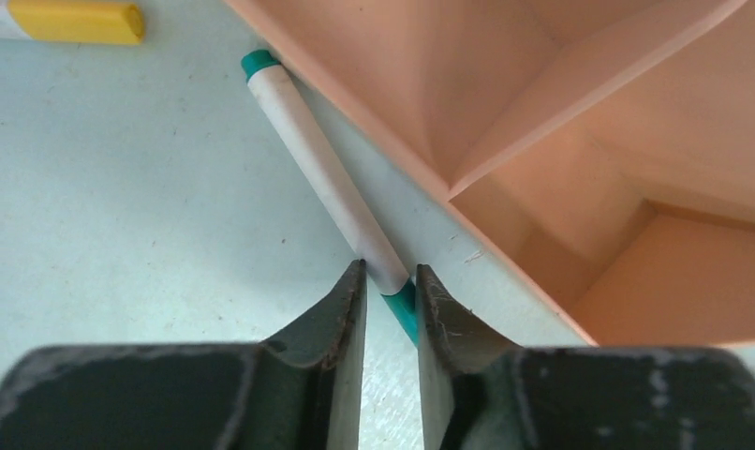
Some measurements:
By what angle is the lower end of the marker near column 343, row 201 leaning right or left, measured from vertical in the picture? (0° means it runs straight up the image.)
32° right

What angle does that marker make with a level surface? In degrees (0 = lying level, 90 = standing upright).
1°

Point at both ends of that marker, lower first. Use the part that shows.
column 427, row 337 and column 250, row 53

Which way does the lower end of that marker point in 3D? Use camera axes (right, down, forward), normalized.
x=0.51, y=0.84, z=0.18

